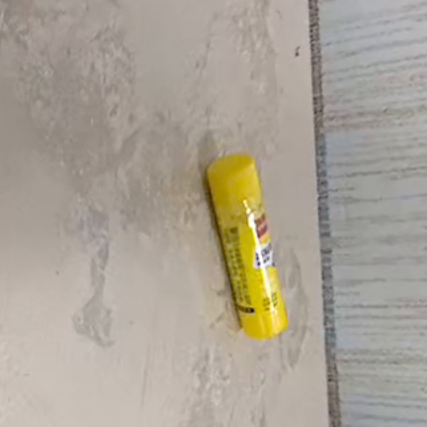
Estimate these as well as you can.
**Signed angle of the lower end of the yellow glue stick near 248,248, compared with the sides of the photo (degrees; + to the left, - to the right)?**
-11

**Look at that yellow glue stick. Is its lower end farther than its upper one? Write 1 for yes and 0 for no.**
1

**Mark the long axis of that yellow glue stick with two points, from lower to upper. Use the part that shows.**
266,339 and 230,155

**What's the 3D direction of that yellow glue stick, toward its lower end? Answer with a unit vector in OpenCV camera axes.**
[0.21, 0.90, 0.39]

